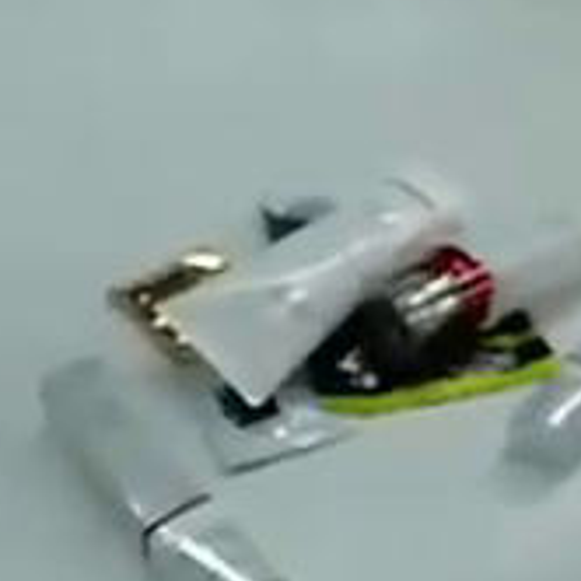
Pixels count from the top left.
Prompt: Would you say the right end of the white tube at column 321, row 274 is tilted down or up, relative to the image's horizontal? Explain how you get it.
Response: Ends: right column 444, row 180; left column 196, row 364
Result: up

